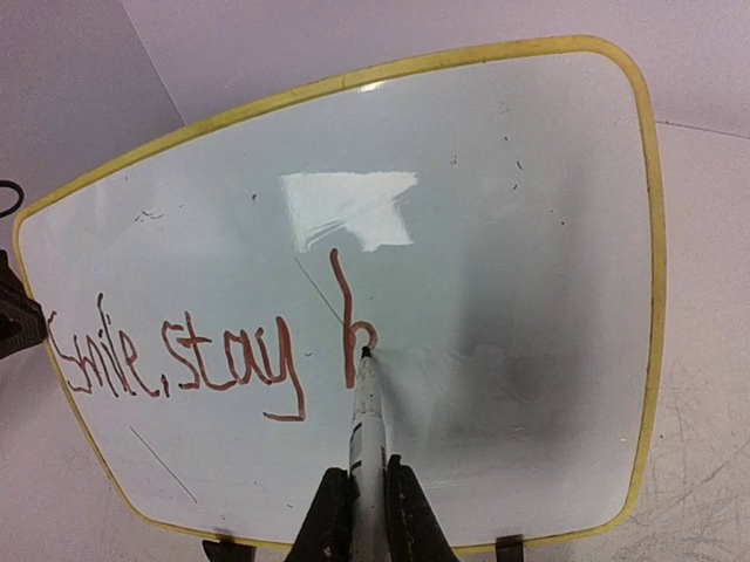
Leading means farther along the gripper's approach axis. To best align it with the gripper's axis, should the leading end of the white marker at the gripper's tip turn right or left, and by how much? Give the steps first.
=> Ends: upper 367,347; lower 368,561
Axis, lower to upper (right, down, forward): (-0.02, -0.25, 0.97)
Fingers: (-0.02, -0.44, 0.90)
Result: 0°
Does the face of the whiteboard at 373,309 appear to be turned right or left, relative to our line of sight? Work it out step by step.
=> Normal (right, down, forward): (-0.17, 0.29, -0.94)
Result: left
